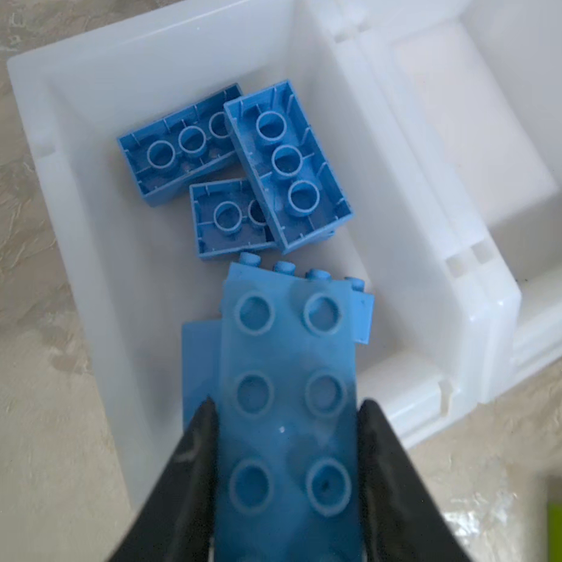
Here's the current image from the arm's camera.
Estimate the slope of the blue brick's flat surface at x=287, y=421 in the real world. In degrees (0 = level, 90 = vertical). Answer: 13°
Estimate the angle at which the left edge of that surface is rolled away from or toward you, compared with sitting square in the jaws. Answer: 1° toward
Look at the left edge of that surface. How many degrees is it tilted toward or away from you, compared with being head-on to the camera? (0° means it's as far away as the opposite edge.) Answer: 2° toward
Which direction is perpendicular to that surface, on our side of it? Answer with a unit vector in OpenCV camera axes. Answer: x=0.02, y=-0.28, z=-0.96
